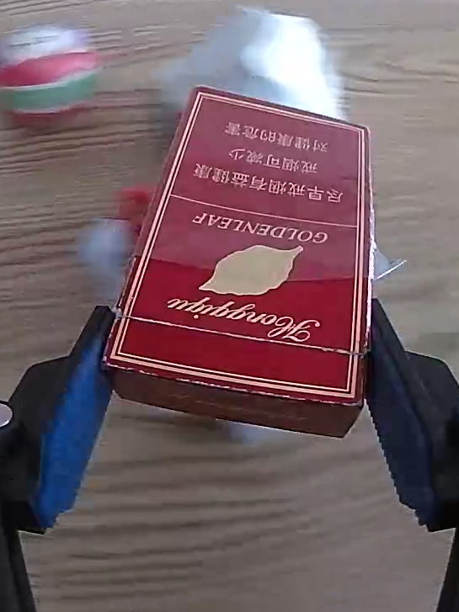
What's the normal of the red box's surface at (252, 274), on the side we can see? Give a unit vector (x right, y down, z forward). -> [0.05, -0.44, -0.90]
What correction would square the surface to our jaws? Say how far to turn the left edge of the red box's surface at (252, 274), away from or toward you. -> Turn it 2 degrees away from me
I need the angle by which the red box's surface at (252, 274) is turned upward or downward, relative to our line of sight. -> 30 degrees up
